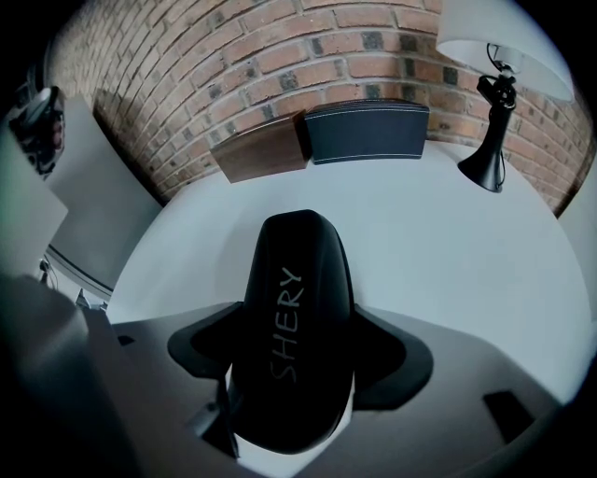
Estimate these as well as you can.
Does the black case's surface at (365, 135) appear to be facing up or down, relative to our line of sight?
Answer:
down
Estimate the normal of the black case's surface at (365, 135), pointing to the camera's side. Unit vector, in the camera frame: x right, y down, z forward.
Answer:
(-0.17, 0.85, -0.50)
